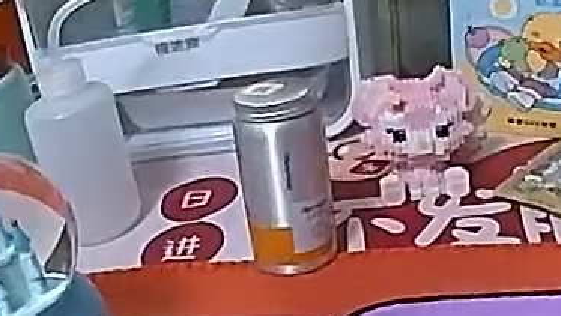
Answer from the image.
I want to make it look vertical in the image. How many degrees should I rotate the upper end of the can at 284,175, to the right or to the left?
turn it 8° to the right

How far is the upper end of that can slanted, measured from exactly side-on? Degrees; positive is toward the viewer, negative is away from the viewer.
20

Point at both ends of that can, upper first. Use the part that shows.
270,78 and 298,273

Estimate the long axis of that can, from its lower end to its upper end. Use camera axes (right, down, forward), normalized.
[-0.14, -0.94, -0.32]

